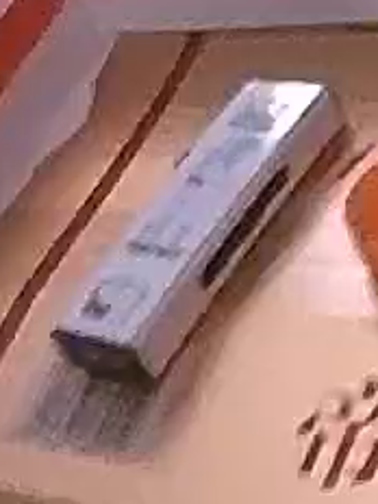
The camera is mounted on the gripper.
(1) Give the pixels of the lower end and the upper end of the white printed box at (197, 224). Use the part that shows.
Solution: (91, 378) and (310, 75)
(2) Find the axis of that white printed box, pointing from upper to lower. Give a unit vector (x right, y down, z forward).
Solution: [-0.52, 0.72, -0.46]
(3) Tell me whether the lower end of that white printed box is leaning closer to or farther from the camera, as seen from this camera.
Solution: closer to the camera
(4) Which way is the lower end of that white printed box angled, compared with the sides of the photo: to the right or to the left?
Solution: to the left
